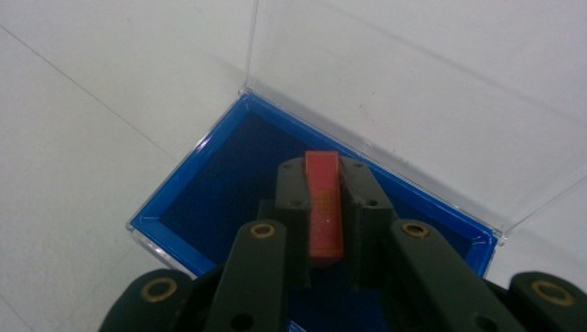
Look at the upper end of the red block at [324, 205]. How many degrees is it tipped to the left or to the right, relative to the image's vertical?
left by 4 degrees
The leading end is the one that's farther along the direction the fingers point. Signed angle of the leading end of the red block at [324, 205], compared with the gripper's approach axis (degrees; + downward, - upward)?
-45
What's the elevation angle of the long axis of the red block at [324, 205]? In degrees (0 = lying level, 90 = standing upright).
3 degrees
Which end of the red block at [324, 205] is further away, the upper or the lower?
upper
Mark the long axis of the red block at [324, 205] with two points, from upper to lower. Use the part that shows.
[321, 150] and [328, 263]
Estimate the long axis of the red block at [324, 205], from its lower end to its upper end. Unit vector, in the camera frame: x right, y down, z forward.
[-0.02, -0.89, 0.45]
